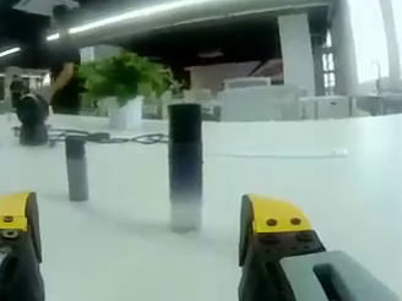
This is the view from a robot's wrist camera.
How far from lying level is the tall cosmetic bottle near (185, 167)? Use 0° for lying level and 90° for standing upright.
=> 89°
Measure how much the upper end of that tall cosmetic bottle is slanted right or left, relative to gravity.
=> 1° left
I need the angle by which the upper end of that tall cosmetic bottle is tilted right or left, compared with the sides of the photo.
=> 1° left
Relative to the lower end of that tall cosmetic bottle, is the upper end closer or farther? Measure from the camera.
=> closer
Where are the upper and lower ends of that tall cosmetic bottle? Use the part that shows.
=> (183, 103) and (186, 230)
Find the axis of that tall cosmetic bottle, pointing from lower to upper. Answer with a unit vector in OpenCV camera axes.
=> x=-0.03, y=-0.97, z=-0.22
